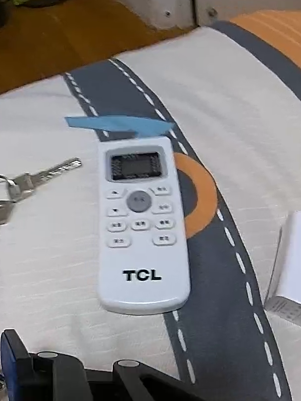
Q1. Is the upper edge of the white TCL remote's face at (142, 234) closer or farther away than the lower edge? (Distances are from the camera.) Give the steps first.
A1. Normal (right, down, forward): [-0.08, -0.54, -0.84]
Result: Farther away.

